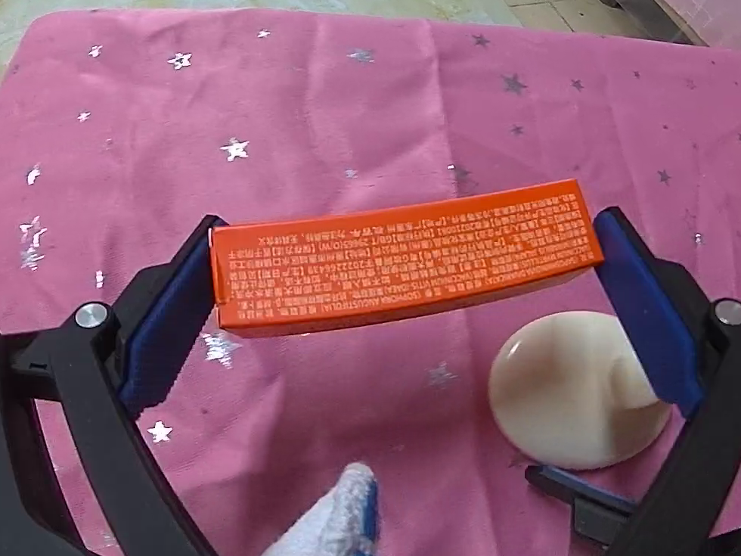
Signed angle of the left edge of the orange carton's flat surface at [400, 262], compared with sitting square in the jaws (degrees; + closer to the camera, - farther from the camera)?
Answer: 6
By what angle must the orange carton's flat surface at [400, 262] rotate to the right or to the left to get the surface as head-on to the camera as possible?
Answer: turn it to the left by 6 degrees
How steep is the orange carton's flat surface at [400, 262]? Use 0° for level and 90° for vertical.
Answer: 5 degrees
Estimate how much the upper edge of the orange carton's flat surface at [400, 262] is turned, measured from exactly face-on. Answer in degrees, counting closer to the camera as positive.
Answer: -15
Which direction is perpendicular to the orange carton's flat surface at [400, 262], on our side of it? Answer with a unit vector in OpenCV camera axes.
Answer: x=0.04, y=-0.23, z=-0.97
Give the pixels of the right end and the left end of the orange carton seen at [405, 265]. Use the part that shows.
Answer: [593, 220] and [214, 290]
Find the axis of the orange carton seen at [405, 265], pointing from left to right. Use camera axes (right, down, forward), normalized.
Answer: x=0.98, y=-0.17, z=0.08
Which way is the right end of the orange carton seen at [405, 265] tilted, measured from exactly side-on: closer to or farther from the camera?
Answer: farther from the camera
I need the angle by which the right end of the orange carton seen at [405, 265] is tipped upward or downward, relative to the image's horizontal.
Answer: upward by 10 degrees
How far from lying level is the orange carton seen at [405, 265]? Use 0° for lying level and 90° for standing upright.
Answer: 5 degrees
